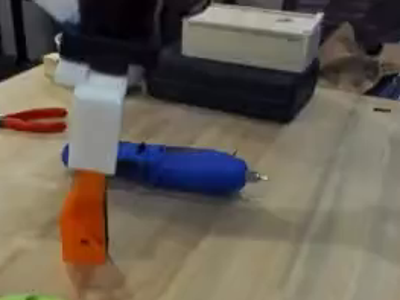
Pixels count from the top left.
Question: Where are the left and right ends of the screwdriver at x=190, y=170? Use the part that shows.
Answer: x=117, y=160 and x=263, y=179

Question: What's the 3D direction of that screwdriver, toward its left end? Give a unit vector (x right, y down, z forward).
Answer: x=-0.98, y=-0.12, z=0.17

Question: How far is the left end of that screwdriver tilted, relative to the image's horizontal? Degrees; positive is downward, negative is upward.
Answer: -7

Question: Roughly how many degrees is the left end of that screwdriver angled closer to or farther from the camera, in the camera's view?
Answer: Farther from the camera by 11 degrees

